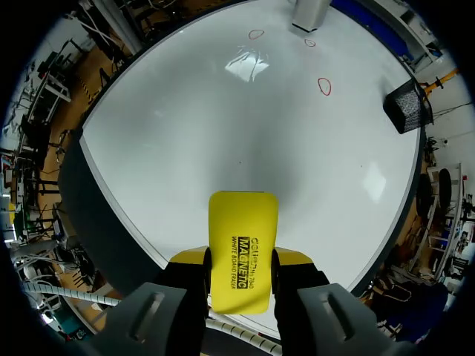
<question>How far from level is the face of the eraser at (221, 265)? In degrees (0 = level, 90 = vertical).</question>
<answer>4°</answer>
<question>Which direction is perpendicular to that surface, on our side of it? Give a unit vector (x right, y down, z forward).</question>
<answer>x=0.03, y=-0.10, z=-0.99</answer>
